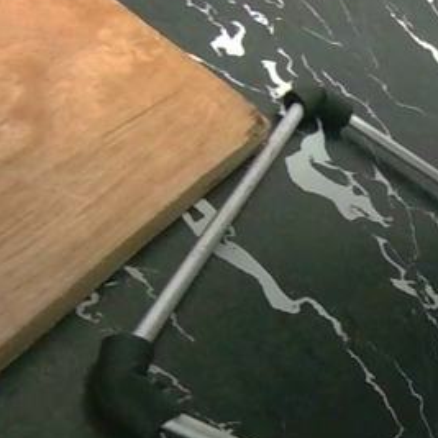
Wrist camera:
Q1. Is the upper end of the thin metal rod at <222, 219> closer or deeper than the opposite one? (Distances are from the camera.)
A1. Deeper

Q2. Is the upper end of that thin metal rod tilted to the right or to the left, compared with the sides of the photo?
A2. To the right

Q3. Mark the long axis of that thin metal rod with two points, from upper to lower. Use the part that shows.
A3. <301, 105> and <142, 338>

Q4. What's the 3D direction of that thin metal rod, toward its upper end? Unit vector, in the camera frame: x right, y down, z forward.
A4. x=0.40, y=-0.62, z=0.68

